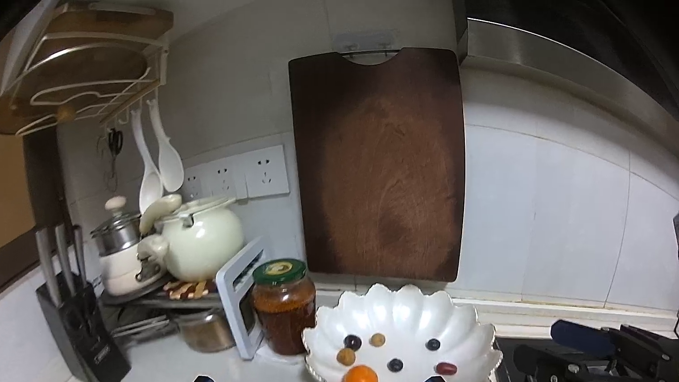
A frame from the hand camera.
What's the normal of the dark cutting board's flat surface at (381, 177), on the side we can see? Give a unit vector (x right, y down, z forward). [-0.23, 0.13, -0.96]
